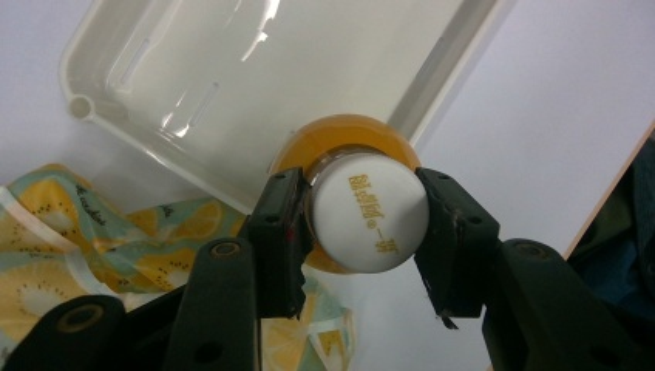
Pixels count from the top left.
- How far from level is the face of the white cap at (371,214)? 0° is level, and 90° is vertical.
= 3 degrees.
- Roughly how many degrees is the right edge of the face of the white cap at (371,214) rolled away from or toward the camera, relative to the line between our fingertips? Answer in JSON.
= {"direction": "away", "degrees": 3}
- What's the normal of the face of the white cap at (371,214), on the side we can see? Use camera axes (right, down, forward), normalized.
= (0.05, 0.05, -1.00)
